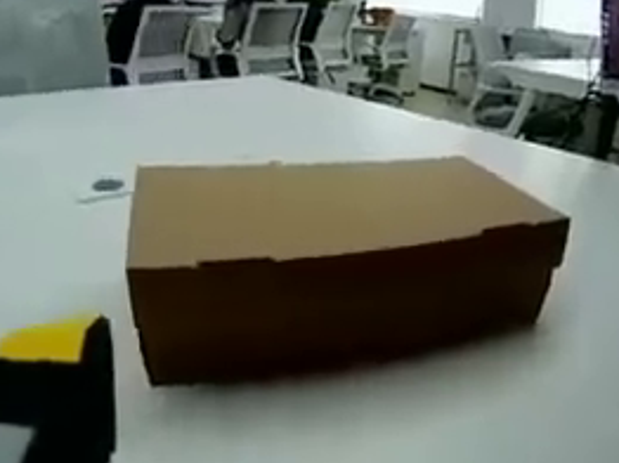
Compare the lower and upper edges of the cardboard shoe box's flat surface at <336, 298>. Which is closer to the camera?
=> Upper
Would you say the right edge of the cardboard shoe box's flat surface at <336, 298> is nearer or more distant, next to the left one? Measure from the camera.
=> More distant
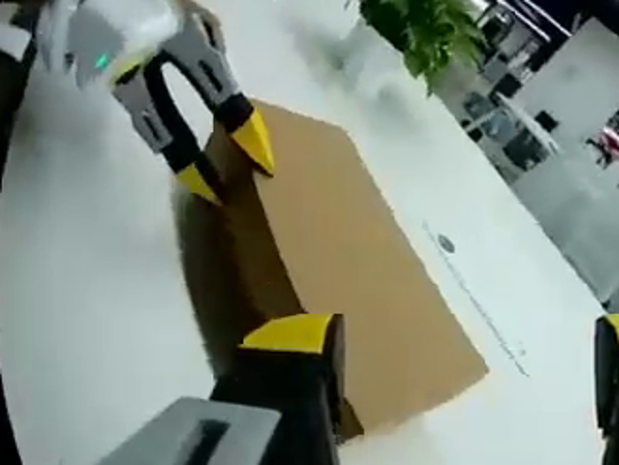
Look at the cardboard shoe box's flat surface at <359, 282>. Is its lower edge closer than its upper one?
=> Yes
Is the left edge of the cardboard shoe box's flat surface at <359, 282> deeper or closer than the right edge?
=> Closer
